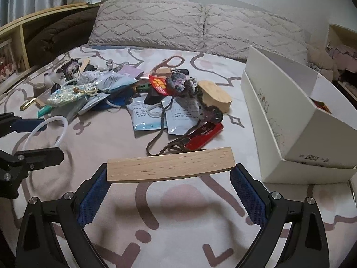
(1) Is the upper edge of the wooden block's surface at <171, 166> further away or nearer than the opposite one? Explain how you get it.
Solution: Normal (right, down, forward): (0.05, -0.49, -0.87)
Result: Further away
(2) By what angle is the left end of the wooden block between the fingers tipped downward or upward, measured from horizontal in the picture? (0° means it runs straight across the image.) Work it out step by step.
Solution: Ends: left <106, 172>; right <234, 156>
Result: 7 deg down
